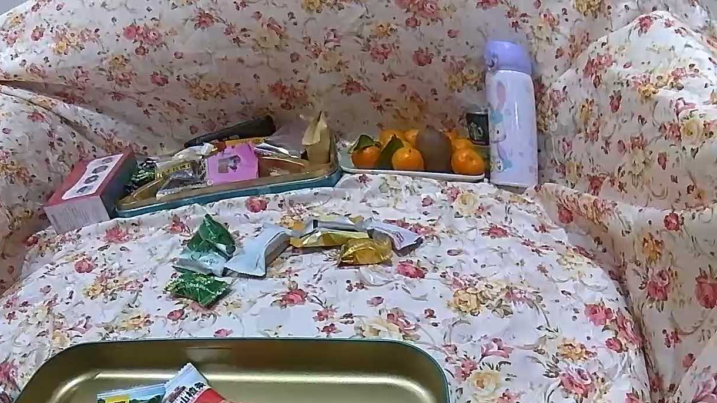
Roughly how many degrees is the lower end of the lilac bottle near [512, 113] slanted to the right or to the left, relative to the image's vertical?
Right by 3°.
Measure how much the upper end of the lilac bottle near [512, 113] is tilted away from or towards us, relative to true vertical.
Away by 22°.
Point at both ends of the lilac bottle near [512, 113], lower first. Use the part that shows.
[513, 187] and [505, 41]
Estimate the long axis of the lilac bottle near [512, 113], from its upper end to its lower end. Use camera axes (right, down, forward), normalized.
(0.01, 1.00, 0.07)
